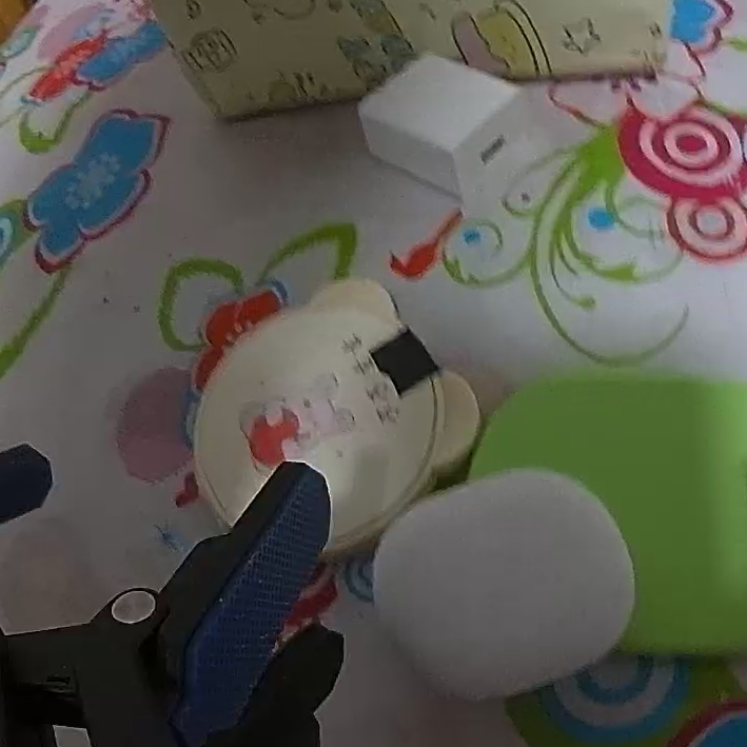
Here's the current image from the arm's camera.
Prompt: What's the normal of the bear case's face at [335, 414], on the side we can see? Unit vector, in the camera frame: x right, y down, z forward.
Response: x=-0.27, y=-0.45, z=-0.85

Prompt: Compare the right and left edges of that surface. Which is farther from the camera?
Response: the left edge

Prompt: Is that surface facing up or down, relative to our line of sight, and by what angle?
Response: 25° up

